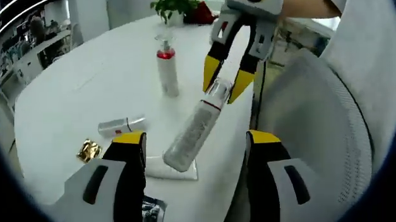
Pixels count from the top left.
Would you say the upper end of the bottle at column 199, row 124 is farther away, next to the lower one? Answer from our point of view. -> yes
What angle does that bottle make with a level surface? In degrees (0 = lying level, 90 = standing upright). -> 17 deg
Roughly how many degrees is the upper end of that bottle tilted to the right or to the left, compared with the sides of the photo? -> 30 deg right
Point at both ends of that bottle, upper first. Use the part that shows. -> column 224, row 79 and column 172, row 167
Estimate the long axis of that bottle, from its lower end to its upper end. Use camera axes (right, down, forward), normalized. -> (0.48, -0.82, 0.31)
